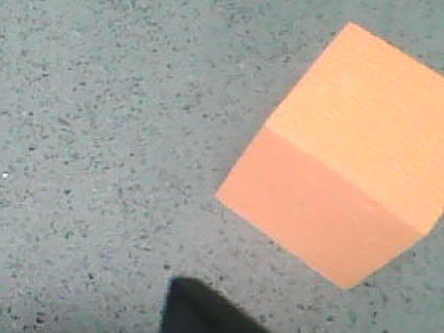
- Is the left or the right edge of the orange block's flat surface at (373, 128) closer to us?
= The left edge.
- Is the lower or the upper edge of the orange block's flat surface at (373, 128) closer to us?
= The lower edge.
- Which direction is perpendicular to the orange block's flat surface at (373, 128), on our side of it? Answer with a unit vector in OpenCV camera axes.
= (0.26, -0.42, -0.87)
